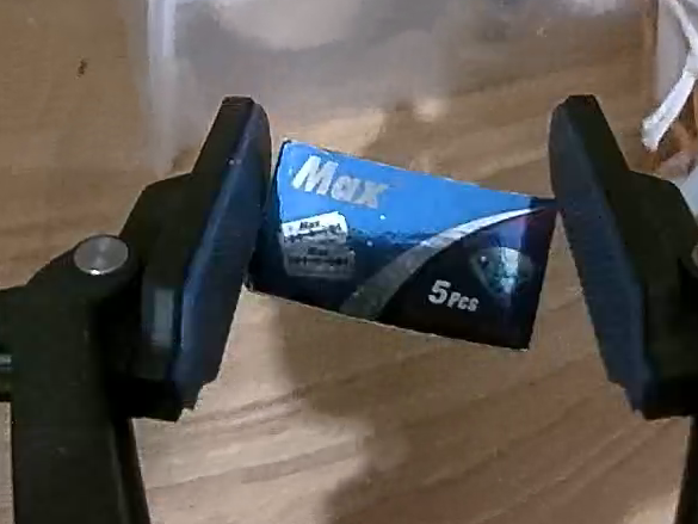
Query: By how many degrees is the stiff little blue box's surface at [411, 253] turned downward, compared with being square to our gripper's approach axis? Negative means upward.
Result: -39
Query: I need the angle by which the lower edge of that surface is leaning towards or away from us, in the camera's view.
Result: away by 1 degree
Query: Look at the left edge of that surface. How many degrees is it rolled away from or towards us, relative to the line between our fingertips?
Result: away by 4 degrees
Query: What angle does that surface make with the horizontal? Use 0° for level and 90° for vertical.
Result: 31 degrees
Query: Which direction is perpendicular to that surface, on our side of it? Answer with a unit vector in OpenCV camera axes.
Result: (-0.13, 0.04, -0.99)
